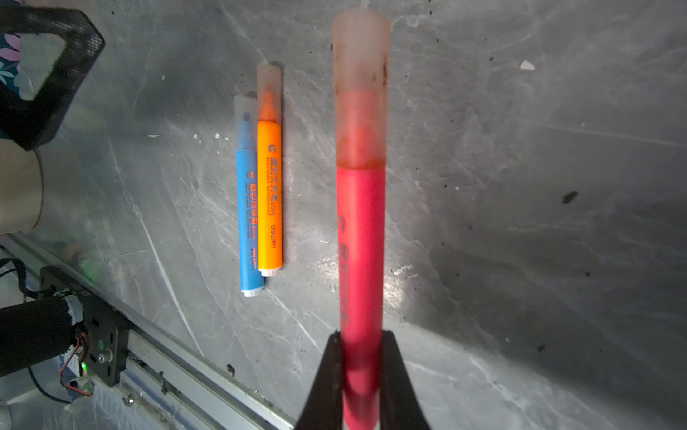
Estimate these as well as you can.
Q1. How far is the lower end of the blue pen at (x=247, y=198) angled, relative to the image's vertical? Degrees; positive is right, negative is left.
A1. 1

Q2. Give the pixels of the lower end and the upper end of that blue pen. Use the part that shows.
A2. (x=249, y=297) and (x=246, y=96)

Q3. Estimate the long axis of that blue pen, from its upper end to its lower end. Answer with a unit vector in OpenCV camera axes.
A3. [0.02, 1.00, 0.03]

